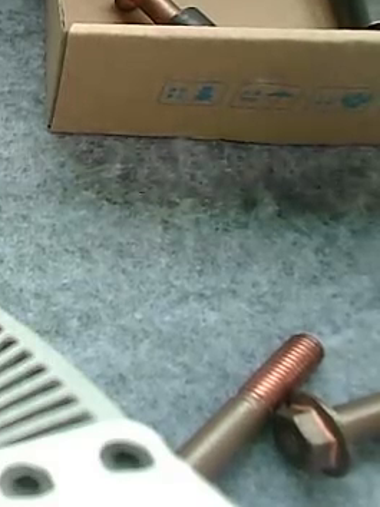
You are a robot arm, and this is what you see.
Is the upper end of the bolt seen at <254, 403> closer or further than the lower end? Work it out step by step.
Ends: upper <314, 336>; lower <194, 469>
Axis, lower to upper (right, down, forward): (0.60, -0.60, 0.53)
Result: Further
